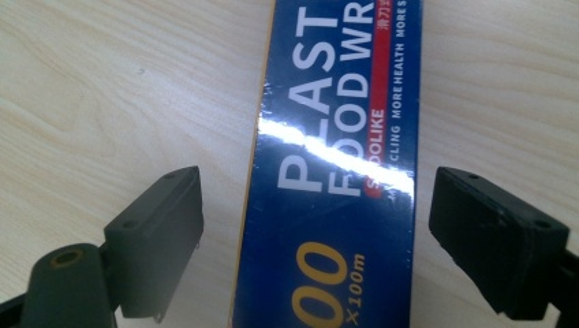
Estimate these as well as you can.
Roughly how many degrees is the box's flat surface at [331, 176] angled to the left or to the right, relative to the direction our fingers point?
Left by 7 deg
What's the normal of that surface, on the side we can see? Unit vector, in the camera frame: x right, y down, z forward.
(-0.10, -0.17, -0.98)
